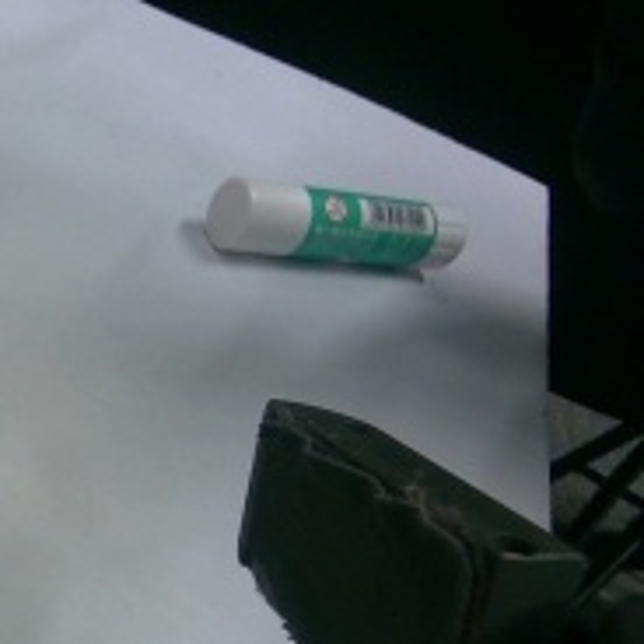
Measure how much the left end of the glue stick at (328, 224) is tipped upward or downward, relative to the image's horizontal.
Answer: Upward by 7 degrees
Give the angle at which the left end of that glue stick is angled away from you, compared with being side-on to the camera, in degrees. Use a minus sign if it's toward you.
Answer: -39
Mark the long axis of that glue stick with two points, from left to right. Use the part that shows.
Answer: (208, 210) and (464, 240)
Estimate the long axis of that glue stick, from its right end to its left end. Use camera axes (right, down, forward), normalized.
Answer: (-0.76, -0.10, -0.64)
